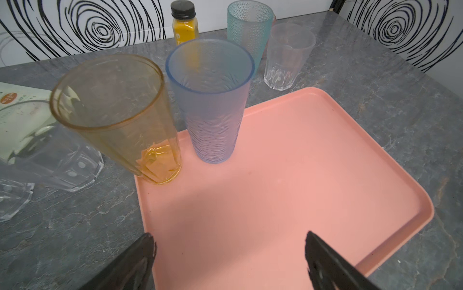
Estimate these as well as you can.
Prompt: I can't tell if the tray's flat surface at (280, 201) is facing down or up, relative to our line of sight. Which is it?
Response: Up

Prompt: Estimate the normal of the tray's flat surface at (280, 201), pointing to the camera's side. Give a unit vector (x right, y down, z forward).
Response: [0.06, -0.53, -0.85]

